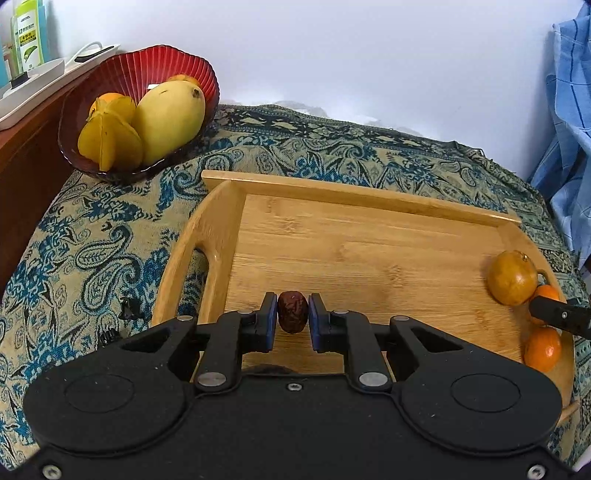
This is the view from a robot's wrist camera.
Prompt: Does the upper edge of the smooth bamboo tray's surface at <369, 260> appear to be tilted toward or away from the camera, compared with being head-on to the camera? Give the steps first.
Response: Normal (right, down, forward): (0.12, -0.60, -0.79)
Result: away

